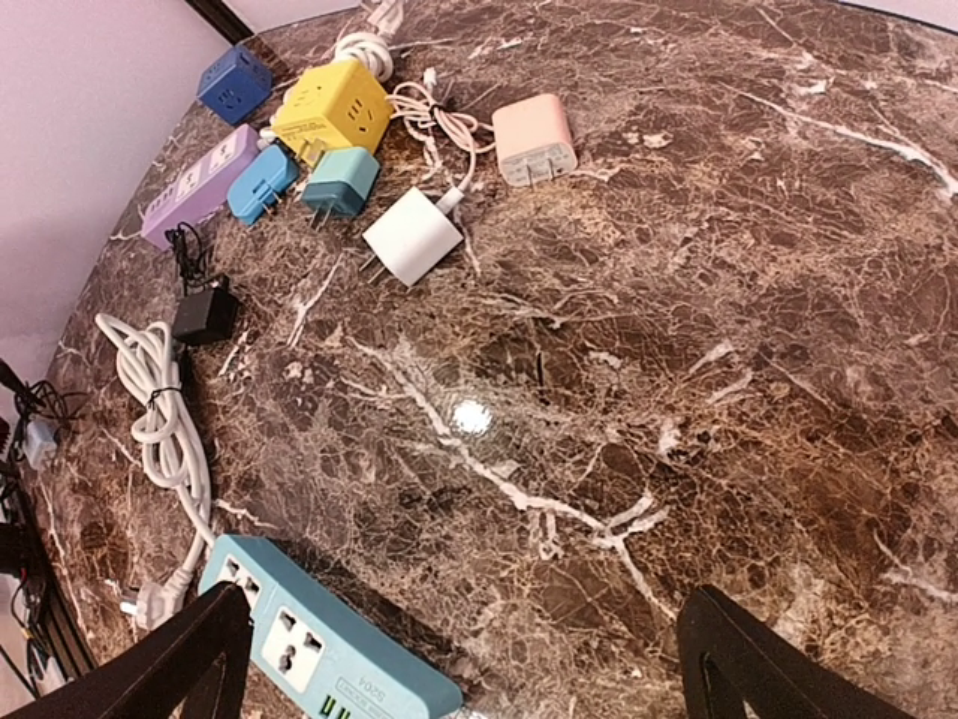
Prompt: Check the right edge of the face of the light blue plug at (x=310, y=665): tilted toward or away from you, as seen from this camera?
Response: toward

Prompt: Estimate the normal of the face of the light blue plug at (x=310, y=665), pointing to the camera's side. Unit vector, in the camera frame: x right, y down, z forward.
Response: [-0.40, -0.33, -0.85]

